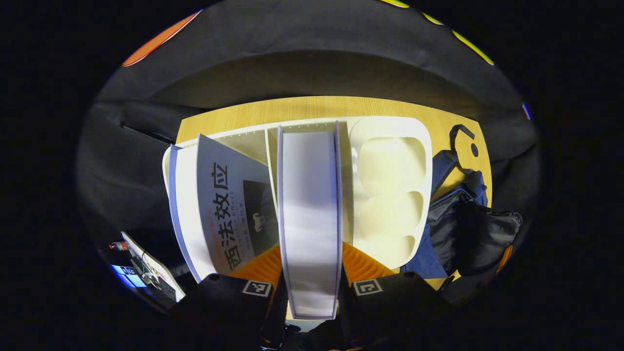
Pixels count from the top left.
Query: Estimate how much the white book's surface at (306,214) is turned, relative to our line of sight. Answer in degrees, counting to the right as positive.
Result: -2
